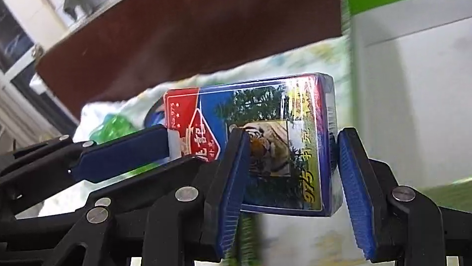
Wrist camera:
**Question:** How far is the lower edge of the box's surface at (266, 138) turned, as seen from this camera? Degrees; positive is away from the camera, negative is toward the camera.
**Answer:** 8

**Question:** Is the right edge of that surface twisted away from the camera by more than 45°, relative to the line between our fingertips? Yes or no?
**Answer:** No.

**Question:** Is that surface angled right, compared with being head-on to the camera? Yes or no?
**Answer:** No.

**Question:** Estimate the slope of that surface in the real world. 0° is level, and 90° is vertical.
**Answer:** 39°.

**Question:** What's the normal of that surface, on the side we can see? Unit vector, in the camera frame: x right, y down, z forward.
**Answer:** x=-0.58, y=0.09, z=-0.81

